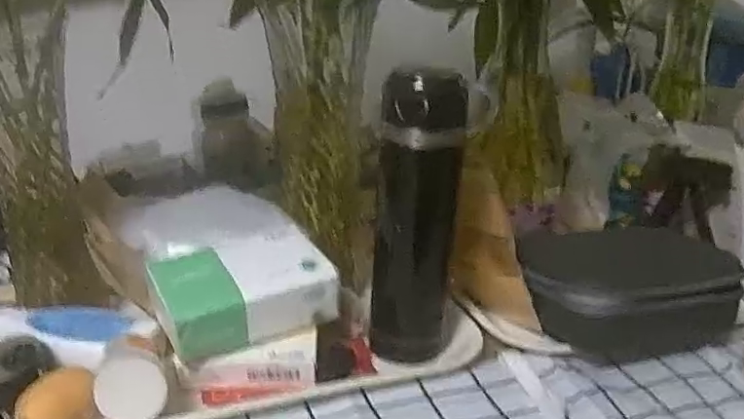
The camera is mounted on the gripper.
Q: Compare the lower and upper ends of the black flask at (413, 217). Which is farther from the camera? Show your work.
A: Ends: upper (430, 67); lower (395, 367)
Axis, lower to upper (right, down, forward): (0.08, -0.93, -0.35)
Result: The lower end
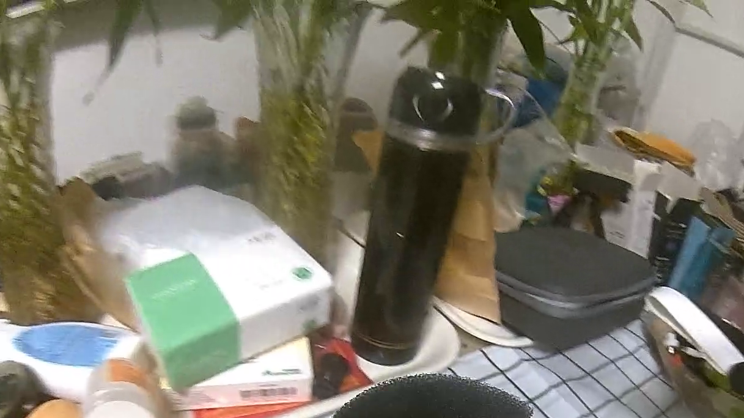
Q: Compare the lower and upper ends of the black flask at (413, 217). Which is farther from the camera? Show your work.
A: Ends: upper (447, 74); lower (379, 363)
Axis, lower to upper (right, down, forward): (0.16, -0.92, -0.35)
Result: The lower end
